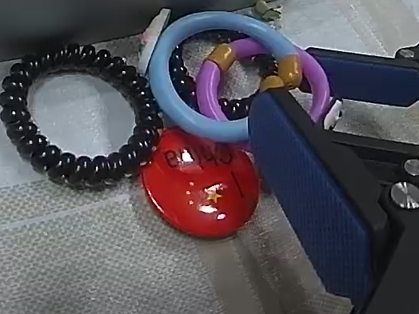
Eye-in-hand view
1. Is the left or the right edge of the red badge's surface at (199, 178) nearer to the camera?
left
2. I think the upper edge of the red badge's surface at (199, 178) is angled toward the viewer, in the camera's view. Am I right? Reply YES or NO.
NO
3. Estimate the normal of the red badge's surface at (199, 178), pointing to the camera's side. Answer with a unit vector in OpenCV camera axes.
x=0.42, y=-0.45, z=-0.79
